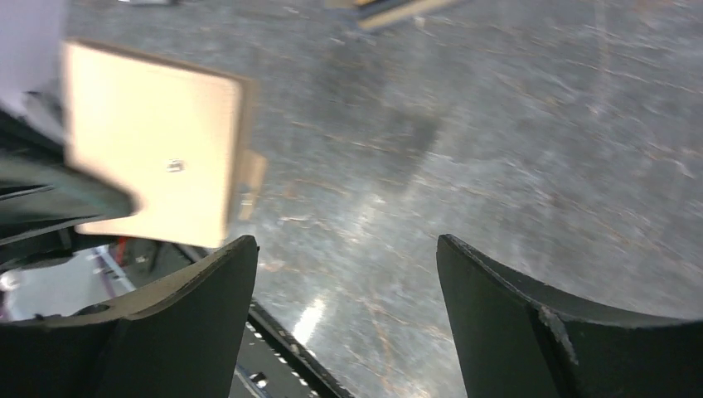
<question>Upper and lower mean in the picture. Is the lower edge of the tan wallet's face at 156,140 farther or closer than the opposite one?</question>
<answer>farther</answer>
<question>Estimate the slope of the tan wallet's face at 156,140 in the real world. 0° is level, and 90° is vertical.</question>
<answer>44 deg</answer>
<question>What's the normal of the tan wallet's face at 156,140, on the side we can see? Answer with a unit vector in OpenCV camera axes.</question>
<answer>[0.13, 0.57, -0.81]</answer>
